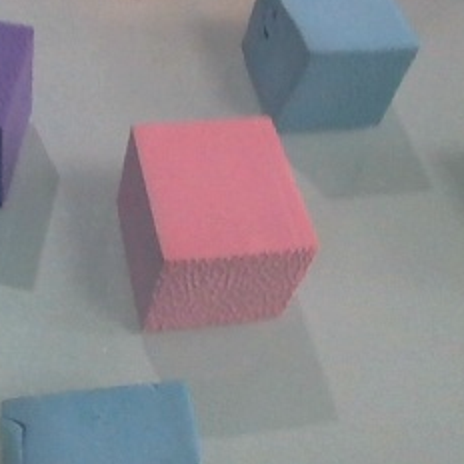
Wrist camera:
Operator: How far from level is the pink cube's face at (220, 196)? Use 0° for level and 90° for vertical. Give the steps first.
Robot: Normal (right, down, forward): [0.21, -0.50, -0.84]
Up: [0.23, -0.52, -0.82]
Result: 2 degrees
